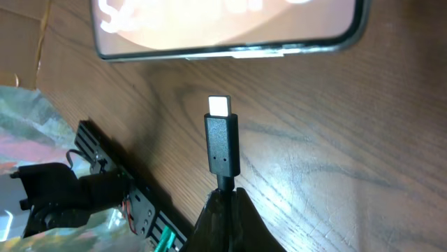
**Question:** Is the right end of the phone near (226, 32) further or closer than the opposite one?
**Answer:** Closer.

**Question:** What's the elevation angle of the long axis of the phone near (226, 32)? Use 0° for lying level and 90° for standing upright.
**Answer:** 4 degrees.

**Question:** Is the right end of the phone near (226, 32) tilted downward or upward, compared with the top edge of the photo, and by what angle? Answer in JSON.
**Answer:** {"direction": "up", "degrees": 1}

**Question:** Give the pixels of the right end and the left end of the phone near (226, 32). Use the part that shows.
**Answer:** (364, 29) and (93, 36)

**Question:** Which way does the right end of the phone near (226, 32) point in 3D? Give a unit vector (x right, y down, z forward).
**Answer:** [0.86, 0.18, -0.48]

